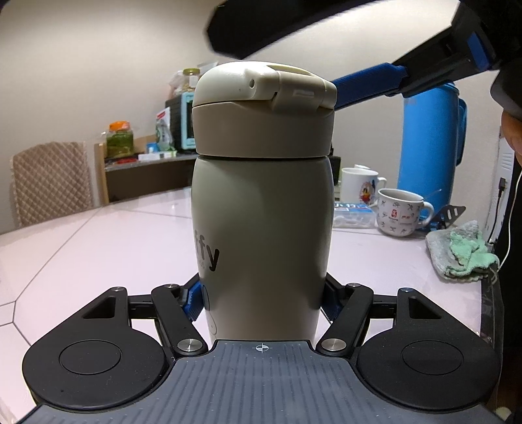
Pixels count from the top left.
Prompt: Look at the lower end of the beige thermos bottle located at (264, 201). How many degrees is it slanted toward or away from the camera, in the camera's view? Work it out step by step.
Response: Ends: lower (260, 341); upper (268, 61)
Axis, upper to lower (right, down, forward): x=-0.02, y=0.97, z=0.26
Result: 18° away from the camera

